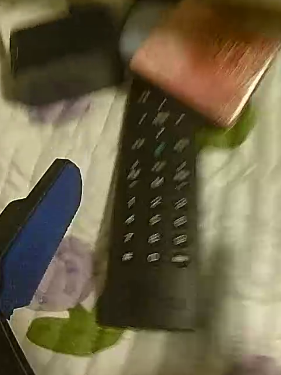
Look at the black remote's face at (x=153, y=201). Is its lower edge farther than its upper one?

No.

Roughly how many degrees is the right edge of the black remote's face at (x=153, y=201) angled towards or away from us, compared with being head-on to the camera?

11° towards us.

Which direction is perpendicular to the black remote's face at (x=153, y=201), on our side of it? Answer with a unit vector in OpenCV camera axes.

(-0.20, -0.42, -0.89)

